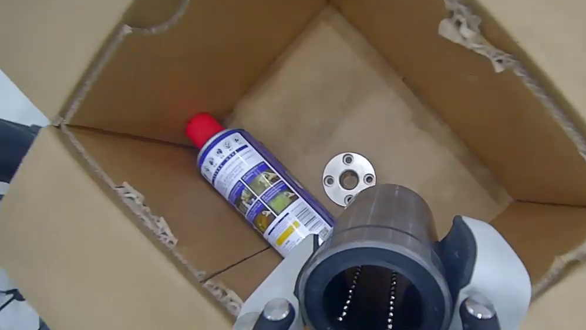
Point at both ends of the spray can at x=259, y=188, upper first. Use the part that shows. x=193, y=116 and x=314, y=249
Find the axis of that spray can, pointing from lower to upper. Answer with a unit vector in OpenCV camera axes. [-0.63, -0.70, 0.32]
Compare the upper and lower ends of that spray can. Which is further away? the upper end
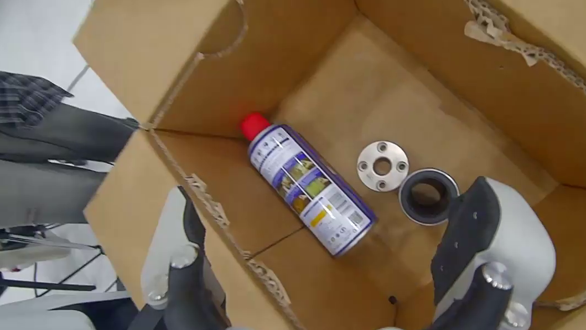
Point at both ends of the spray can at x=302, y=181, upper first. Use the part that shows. x=246, y=118 and x=357, y=242
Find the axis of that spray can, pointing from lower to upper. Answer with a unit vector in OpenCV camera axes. [-0.63, -0.70, 0.34]
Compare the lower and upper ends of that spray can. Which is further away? the upper end
